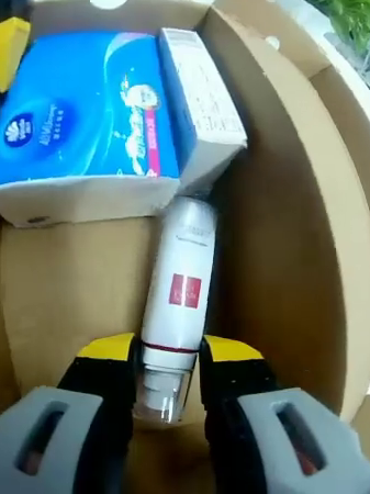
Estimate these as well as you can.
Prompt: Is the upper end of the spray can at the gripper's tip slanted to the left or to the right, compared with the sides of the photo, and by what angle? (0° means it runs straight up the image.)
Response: to the right by 9°

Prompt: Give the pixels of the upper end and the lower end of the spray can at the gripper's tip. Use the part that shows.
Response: (x=191, y=198) and (x=157, y=421)

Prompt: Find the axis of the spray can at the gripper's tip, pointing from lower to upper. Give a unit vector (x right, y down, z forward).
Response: (0.12, -0.96, 0.27)

